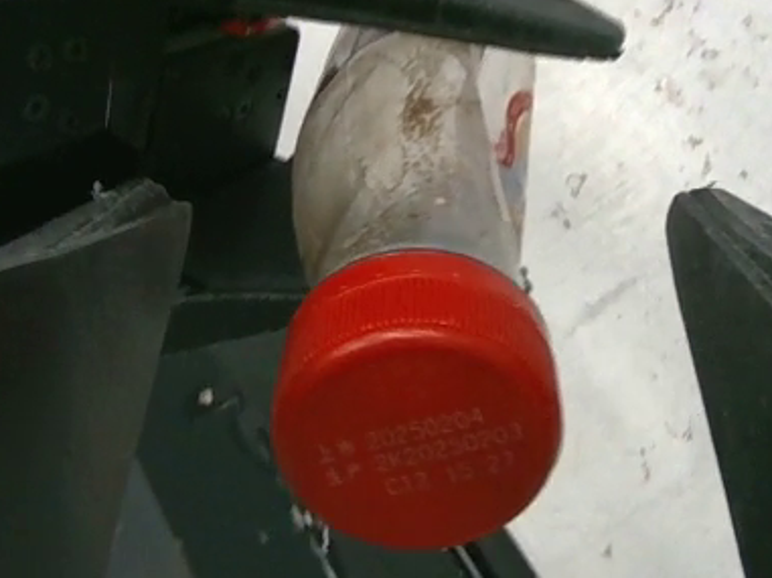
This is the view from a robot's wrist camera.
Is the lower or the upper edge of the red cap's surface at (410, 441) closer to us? upper
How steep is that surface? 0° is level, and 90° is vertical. 43 degrees
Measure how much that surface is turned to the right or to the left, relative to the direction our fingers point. 1 degree left
